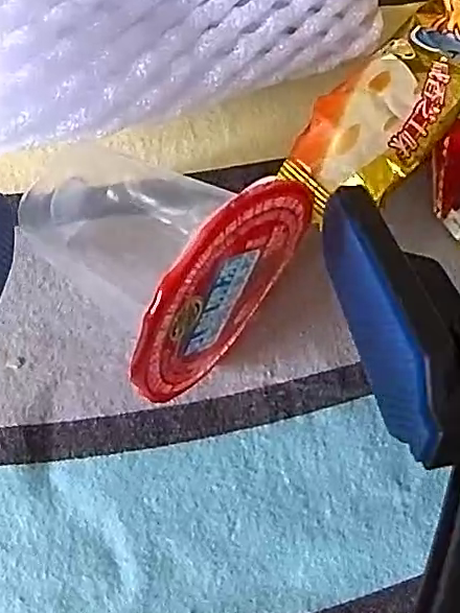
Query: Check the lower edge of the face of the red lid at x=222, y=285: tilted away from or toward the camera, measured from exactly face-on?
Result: away from the camera
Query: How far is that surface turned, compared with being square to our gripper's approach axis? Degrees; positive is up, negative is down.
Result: -12
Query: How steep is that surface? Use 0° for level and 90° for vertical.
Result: 70°
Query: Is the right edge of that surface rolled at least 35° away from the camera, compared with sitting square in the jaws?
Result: yes
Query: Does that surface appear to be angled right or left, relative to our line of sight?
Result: right
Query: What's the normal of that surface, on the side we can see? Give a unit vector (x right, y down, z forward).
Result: [0.74, 0.56, -0.38]
